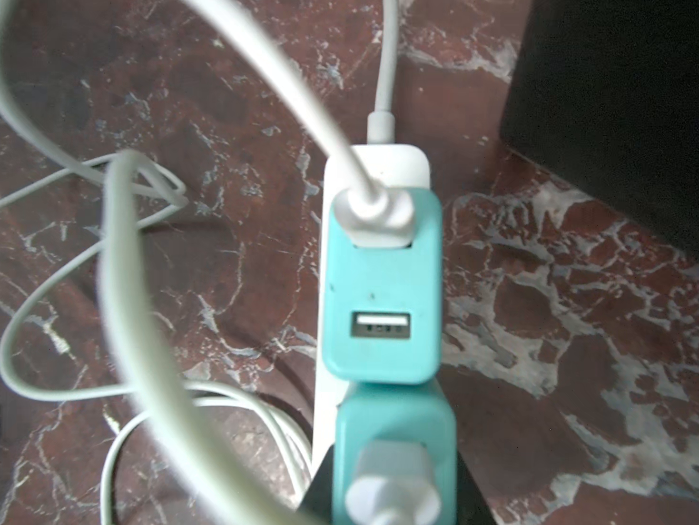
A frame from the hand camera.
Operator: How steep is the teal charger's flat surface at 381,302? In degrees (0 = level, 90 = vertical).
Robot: 6 degrees
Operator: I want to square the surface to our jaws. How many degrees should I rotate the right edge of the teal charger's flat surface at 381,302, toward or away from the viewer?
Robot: turn it 2 degrees away from the viewer
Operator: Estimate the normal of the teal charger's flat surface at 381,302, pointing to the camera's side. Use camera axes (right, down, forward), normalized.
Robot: x=-0.15, y=-0.15, z=-0.98
